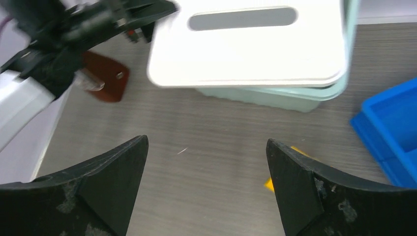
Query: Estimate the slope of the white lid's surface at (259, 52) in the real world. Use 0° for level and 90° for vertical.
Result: 12 deg.
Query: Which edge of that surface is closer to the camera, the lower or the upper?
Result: Lower.
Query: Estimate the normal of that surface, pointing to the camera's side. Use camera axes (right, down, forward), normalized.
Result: x=-0.12, y=-0.21, z=-0.97
